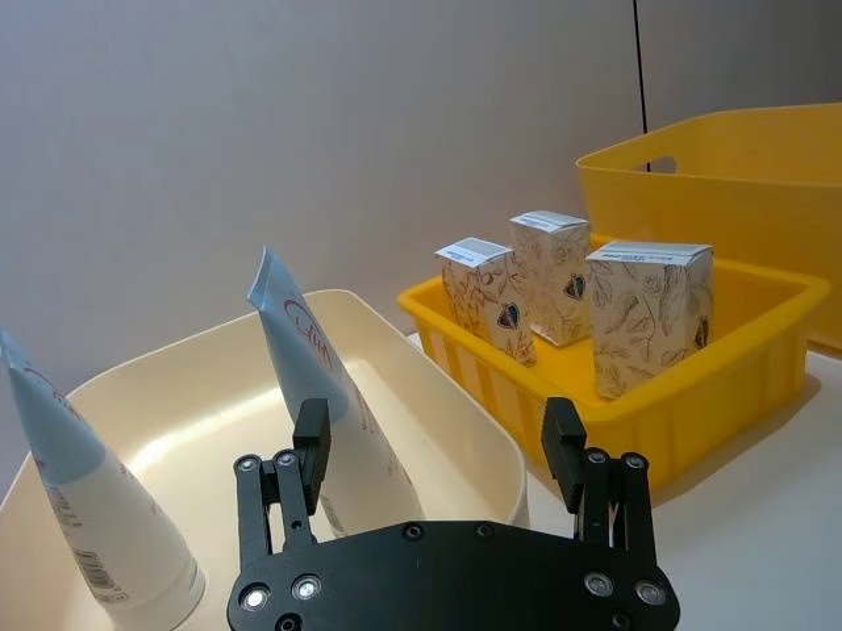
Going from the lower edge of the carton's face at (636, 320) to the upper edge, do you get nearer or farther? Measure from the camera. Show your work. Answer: Normal (right, down, forward): x=-0.71, y=0.39, z=-0.59
Result: nearer
